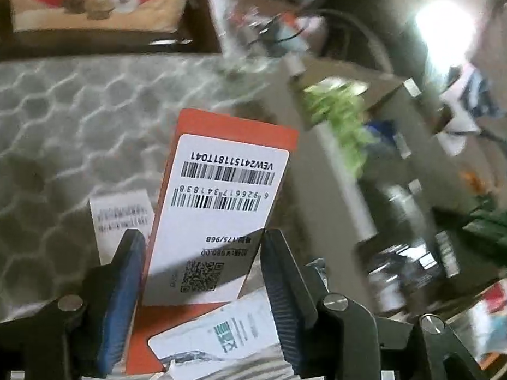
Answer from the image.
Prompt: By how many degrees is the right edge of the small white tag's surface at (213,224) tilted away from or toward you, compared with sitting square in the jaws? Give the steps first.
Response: Normal (right, down, forward): (0.37, 0.23, -0.90)
Line between the fingertips: (0.99, 0.00, 0.17)
Result: 13° away

